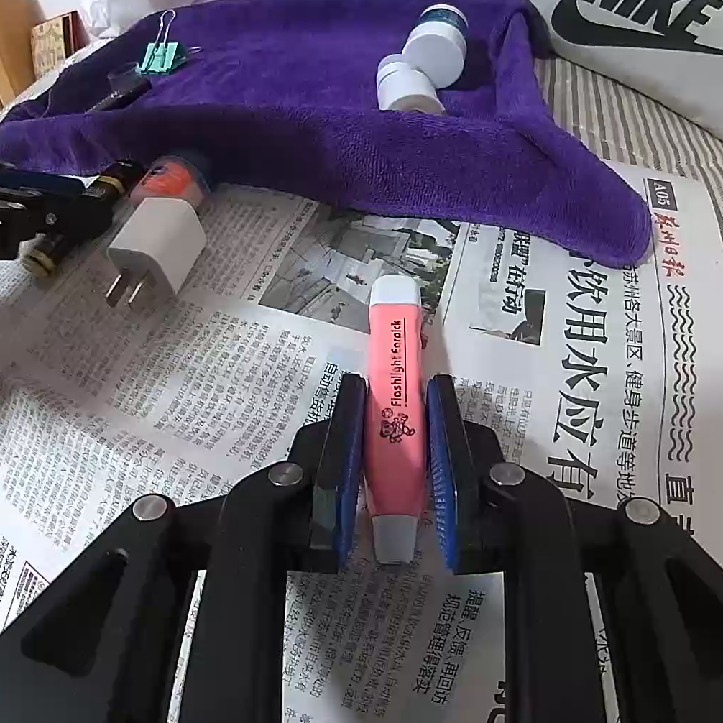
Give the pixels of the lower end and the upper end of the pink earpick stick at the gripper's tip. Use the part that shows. (396, 564) and (394, 274)
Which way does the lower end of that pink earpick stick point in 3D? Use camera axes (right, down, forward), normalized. [-0.04, 0.88, -0.48]
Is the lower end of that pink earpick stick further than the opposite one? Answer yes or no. no
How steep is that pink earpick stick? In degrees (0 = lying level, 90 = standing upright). 2°
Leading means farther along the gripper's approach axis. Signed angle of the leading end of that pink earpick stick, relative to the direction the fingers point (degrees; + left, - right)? 1
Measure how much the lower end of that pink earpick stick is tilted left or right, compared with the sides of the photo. 1° right
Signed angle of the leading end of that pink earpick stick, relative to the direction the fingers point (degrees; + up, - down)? 36
